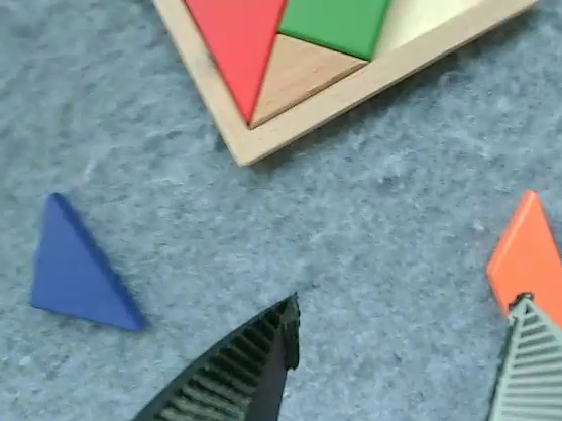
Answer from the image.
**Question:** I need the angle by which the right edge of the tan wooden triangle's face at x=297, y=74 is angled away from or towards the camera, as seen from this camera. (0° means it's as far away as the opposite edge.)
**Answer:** towards by 7 degrees

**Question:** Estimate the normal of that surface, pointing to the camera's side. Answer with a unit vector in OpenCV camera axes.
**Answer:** x=-0.15, y=0.05, z=-0.99

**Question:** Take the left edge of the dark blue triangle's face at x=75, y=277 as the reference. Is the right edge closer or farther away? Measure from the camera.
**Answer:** closer

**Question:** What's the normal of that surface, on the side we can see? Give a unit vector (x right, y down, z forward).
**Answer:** x=-0.09, y=0.05, z=-1.00

